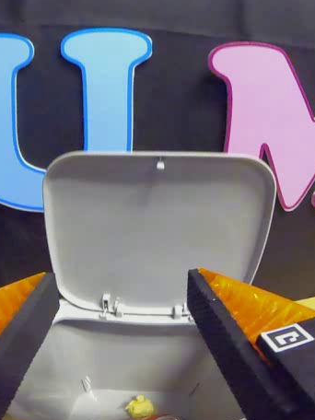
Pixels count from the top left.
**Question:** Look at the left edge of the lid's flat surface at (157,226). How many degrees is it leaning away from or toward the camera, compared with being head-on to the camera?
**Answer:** 6° toward the camera.

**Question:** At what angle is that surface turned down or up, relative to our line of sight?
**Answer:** 31° down.

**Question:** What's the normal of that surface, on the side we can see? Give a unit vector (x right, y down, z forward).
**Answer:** x=0.08, y=0.45, z=-0.89

